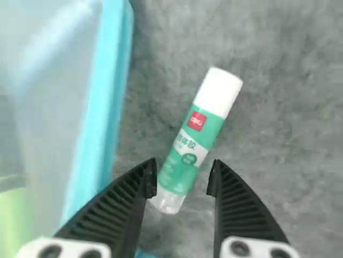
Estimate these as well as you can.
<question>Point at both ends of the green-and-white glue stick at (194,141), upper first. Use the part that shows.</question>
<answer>(227,71) and (160,211)</answer>
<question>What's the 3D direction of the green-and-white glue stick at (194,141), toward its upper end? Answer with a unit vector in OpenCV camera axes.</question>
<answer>[0.42, -0.90, -0.11]</answer>
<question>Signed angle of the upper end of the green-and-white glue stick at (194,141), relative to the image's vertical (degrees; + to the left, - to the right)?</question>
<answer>-26</answer>
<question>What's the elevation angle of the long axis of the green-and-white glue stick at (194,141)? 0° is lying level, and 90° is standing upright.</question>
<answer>0°.</answer>
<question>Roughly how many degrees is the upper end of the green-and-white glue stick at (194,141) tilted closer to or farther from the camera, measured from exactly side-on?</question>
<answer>Closer to the camera by 7°.</answer>
